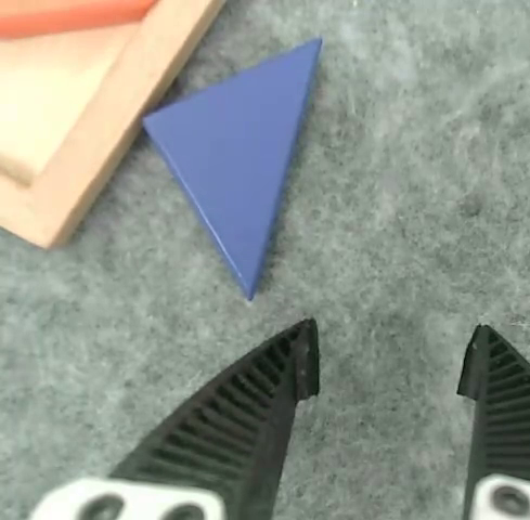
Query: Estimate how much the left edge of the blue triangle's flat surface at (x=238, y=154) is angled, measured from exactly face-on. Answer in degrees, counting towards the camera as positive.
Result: 2
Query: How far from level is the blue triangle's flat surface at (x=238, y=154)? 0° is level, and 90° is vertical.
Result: 2°
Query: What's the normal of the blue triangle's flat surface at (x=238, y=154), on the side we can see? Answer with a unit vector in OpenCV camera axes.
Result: (0.09, 0.02, -1.00)
